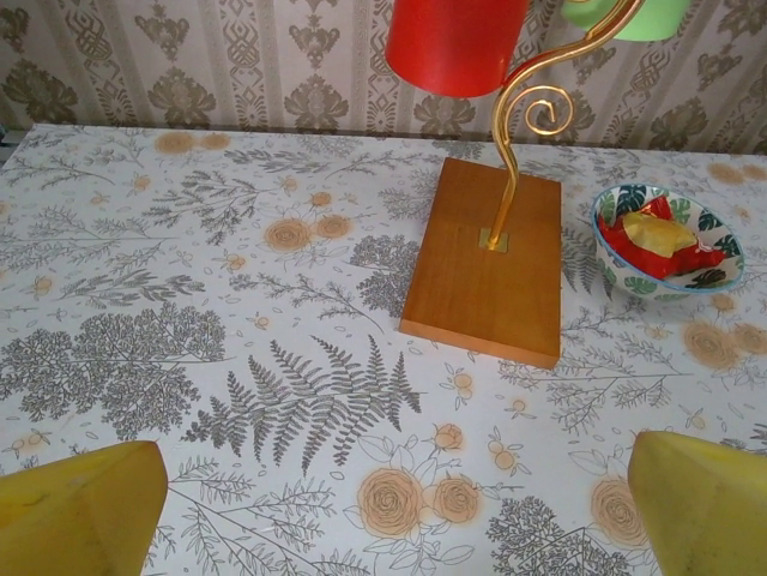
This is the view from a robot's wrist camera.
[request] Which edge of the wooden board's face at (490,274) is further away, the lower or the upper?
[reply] The upper edge
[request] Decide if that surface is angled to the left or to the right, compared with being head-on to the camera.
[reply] To the right
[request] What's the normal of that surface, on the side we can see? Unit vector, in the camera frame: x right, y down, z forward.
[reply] x=0.08, y=-0.62, z=-0.78
